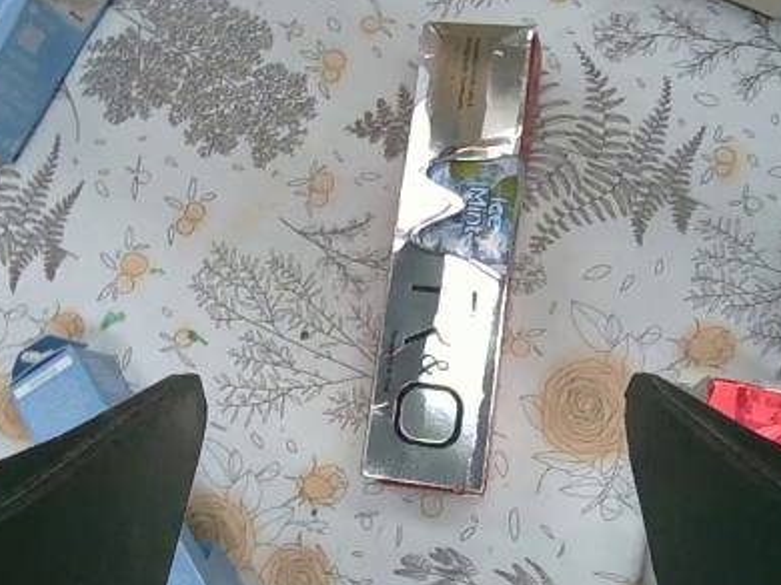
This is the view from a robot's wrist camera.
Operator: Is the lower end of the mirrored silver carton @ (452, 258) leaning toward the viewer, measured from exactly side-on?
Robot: Yes.
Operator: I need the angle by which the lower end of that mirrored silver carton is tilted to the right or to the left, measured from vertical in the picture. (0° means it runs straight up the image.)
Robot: To the left by 6°.
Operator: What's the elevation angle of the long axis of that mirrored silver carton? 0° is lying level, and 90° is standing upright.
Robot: 0°.
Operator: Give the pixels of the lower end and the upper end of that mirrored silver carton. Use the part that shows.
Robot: (428, 488) and (476, 22)
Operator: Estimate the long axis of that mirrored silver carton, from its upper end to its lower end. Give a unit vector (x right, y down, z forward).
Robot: [-0.11, 0.98, -0.16]
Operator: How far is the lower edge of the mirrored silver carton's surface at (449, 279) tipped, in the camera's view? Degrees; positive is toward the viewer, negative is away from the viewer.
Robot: 11
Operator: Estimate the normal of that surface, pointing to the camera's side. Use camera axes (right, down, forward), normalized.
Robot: [-0.17, -0.18, -0.97]
